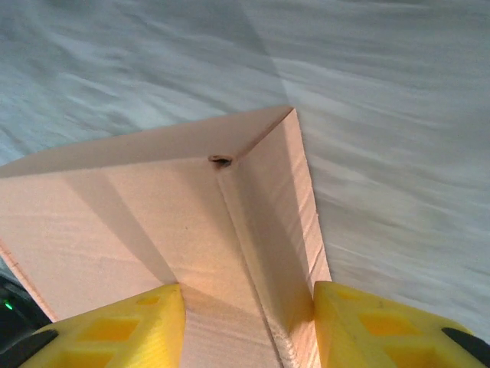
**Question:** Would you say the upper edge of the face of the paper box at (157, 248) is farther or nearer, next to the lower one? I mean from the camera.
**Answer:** Nearer

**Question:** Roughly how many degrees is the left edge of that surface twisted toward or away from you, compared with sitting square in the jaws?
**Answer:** 26 degrees away

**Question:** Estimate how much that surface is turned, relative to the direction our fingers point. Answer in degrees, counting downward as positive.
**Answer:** 4

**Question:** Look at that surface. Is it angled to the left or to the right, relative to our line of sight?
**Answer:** Left

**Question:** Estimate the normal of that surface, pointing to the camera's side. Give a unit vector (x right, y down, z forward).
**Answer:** [-0.43, 0.44, -0.79]

